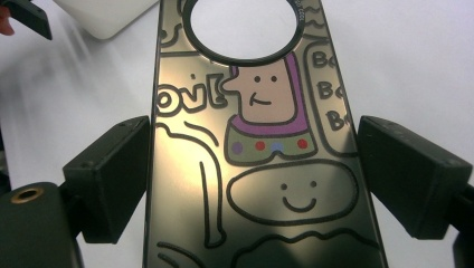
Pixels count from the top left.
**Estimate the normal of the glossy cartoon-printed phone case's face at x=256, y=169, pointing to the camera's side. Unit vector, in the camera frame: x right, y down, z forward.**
x=0.01, y=-0.26, z=-0.97

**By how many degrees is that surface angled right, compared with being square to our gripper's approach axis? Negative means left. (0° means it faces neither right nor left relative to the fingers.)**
0

